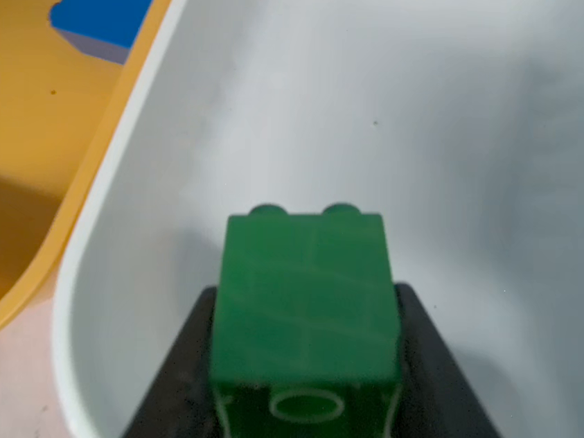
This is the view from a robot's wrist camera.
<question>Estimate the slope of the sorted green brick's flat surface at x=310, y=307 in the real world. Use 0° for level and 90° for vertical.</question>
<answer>23°</answer>
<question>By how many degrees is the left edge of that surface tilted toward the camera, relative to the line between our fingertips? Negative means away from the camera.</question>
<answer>0</answer>
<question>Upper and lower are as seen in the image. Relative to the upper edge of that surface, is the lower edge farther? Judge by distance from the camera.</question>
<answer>no</answer>
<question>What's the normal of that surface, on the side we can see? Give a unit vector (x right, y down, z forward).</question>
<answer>(-0.01, -0.44, -0.90)</answer>
